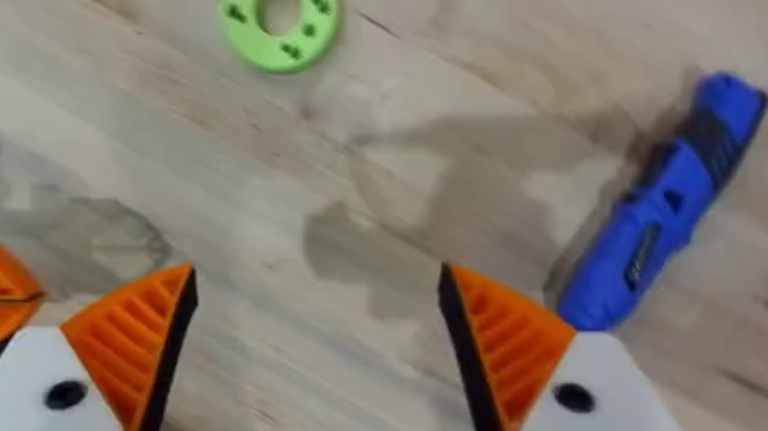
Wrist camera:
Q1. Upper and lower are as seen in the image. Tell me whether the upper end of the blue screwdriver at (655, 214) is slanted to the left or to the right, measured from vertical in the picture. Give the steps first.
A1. Ends: upper (753, 82); lower (572, 325)
Result: to the right

